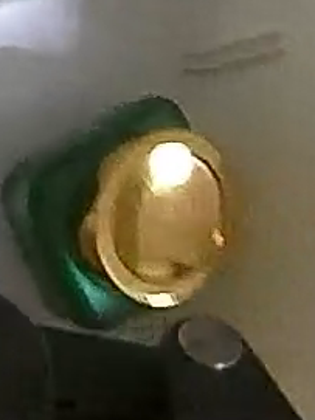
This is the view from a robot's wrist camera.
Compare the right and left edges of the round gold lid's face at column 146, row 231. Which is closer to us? Left.
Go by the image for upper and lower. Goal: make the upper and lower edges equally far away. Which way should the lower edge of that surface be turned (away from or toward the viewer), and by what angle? Turn it 6° toward the viewer.
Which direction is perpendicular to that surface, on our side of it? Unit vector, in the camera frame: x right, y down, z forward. [0.19, 0.09, -0.98]
